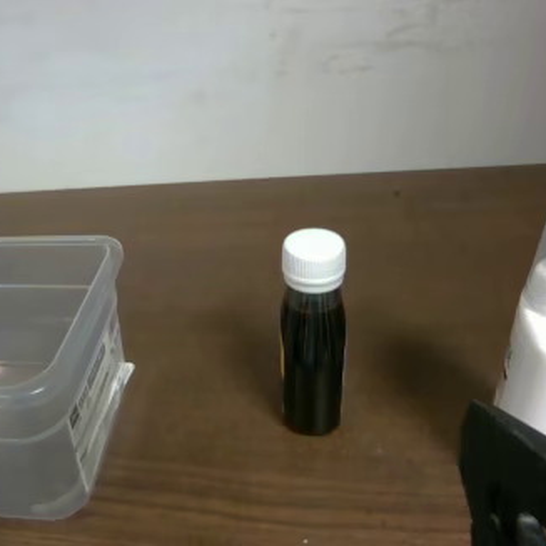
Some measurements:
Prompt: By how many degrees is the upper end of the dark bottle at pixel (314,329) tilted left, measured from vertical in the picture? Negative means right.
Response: 0

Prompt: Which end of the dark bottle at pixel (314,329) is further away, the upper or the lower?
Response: the lower end

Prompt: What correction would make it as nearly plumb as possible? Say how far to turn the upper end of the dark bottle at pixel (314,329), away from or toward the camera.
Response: turn it toward the camera by 5 degrees

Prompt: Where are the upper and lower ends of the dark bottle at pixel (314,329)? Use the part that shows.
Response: (313,229) and (314,434)

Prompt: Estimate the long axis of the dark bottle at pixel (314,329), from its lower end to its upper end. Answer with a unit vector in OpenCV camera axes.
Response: x=-0.03, y=-0.89, z=-0.46

